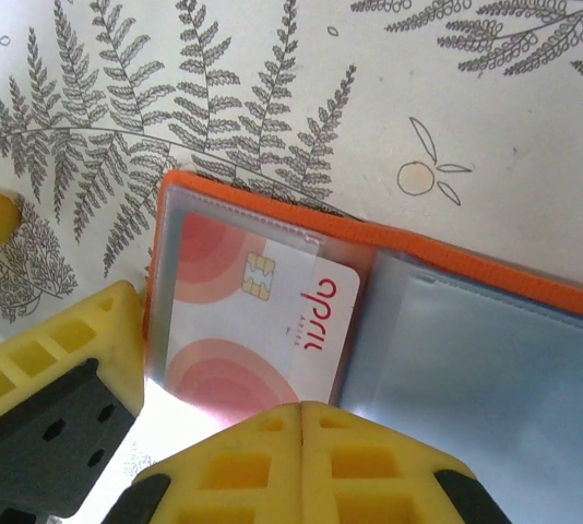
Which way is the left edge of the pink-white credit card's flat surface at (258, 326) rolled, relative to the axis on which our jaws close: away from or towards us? away
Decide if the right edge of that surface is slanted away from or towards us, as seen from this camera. towards
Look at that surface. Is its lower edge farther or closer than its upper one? farther
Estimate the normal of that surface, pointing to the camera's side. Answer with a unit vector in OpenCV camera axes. [-0.49, 0.20, -0.85]
